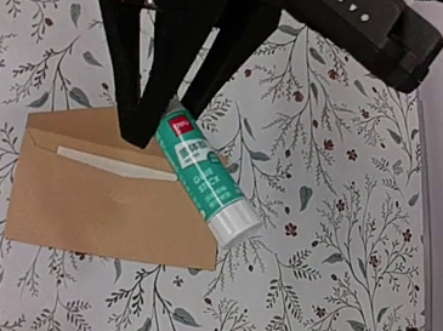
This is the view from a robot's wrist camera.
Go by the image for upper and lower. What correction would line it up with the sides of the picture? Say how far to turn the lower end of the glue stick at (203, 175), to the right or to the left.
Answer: Turn it 32° left.
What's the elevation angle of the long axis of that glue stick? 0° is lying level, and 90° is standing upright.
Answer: 21°.
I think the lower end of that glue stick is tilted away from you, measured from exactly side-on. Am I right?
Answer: No.
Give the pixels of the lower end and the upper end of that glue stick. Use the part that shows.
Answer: (245, 240) and (163, 109)
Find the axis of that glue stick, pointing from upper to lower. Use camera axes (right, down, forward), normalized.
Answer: [0.51, 0.78, -0.37]
